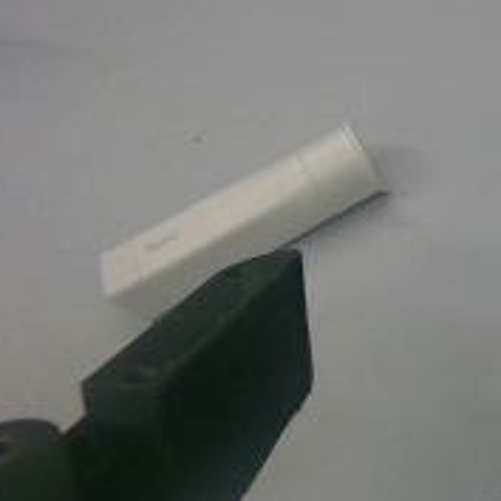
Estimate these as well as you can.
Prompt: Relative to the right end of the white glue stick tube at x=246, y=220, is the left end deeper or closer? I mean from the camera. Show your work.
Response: Ends: left x=108, y=296; right x=365, y=153
Axis, right to left (right, down, forward): x=-0.83, y=0.50, z=0.24
Result: deeper

